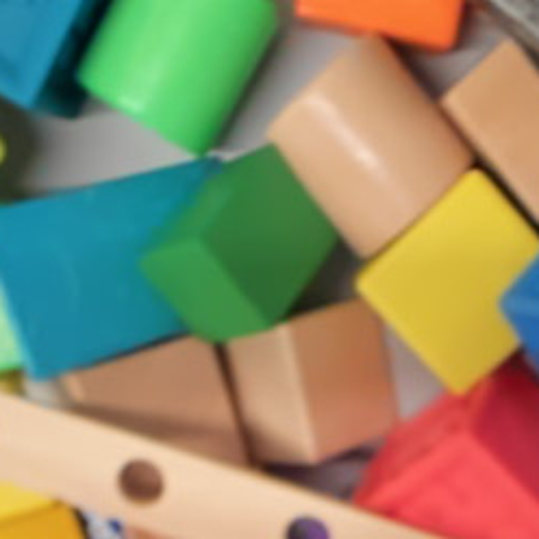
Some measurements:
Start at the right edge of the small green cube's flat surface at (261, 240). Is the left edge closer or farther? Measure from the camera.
Closer

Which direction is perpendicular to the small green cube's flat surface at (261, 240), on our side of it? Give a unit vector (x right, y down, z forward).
(0.66, -0.18, -0.73)

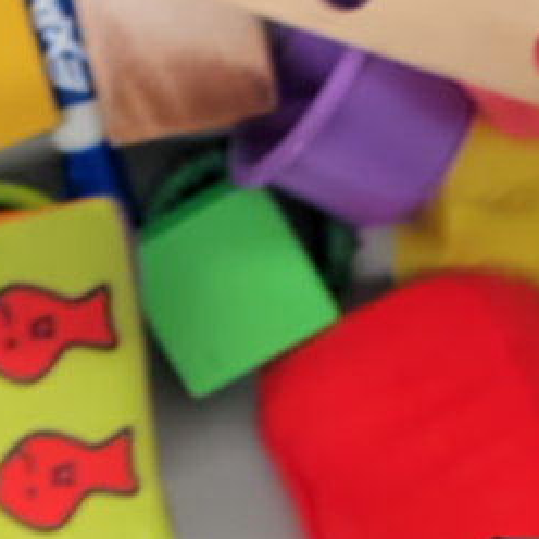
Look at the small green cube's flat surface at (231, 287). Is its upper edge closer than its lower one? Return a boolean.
True

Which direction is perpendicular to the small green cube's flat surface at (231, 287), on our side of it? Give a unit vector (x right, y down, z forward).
(0.13, 0.23, -0.96)

